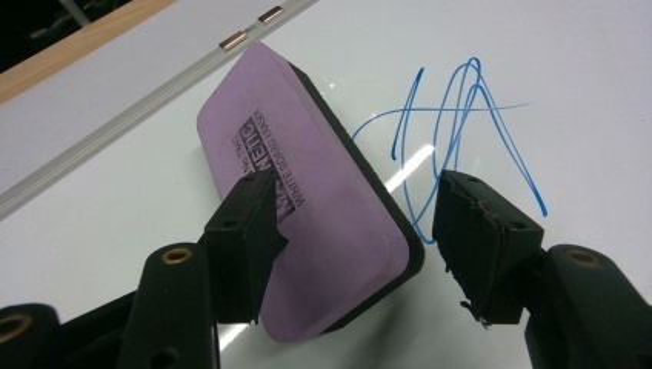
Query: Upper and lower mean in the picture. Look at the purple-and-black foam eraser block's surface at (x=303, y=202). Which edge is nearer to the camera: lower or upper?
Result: The lower edge
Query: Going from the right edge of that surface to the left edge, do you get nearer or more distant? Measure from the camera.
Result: More distant
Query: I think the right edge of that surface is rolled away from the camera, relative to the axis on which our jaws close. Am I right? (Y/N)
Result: N
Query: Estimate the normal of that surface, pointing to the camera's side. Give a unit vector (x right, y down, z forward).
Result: (-0.61, -0.16, -0.78)
